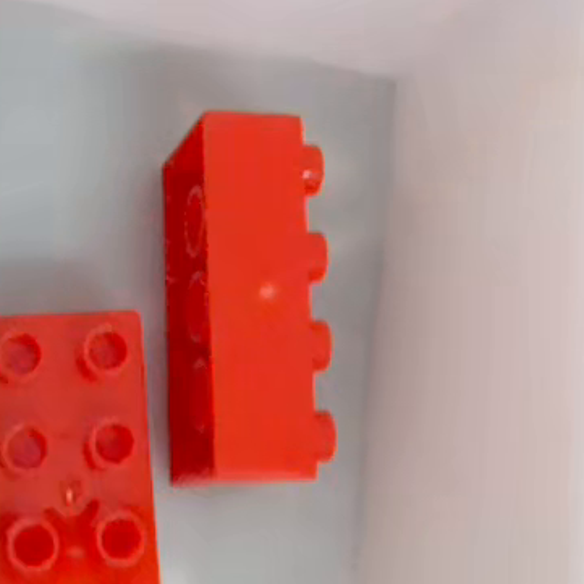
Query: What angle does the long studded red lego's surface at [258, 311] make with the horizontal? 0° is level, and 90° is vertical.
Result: 1°
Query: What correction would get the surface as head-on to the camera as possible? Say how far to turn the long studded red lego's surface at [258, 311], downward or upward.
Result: Turn it 11° downward
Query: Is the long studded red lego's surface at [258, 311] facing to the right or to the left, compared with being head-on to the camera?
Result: To the right
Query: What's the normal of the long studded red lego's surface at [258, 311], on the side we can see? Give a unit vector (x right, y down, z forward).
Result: x=0.33, y=-0.19, z=-0.93
